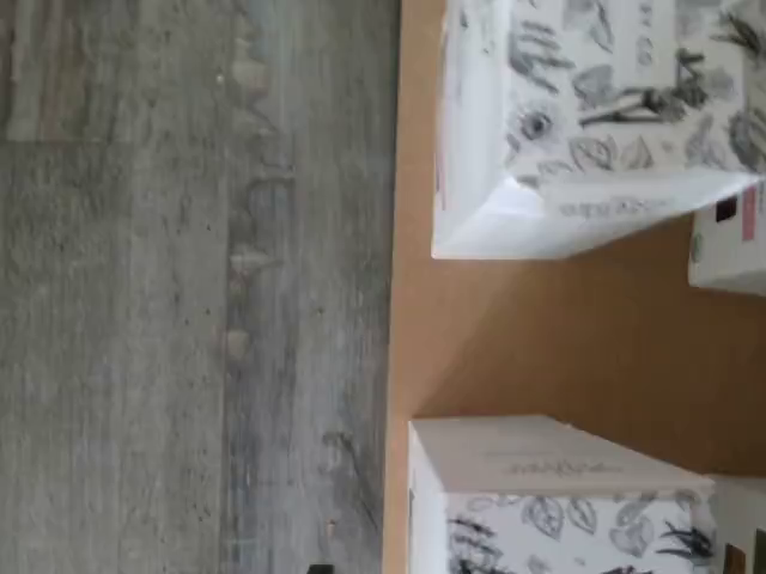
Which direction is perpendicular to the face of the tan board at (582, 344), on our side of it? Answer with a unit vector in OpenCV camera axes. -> x=-0.02, y=-0.08, z=-1.00
